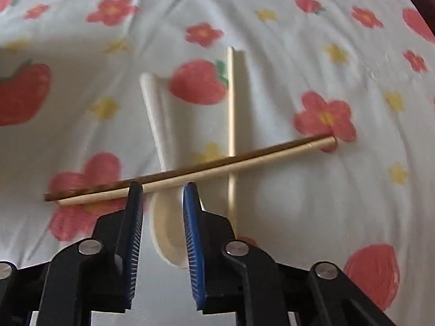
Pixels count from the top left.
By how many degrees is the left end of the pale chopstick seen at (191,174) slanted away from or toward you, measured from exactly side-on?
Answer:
8° toward
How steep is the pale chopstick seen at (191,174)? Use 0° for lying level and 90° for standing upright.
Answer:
1°
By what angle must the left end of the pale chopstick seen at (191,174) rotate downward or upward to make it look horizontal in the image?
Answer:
turn it 13° up
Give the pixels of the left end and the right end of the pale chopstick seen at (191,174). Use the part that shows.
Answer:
(44,202) and (335,136)
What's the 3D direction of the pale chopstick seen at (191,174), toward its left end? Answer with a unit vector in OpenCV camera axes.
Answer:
x=-0.96, y=0.22, z=-0.20
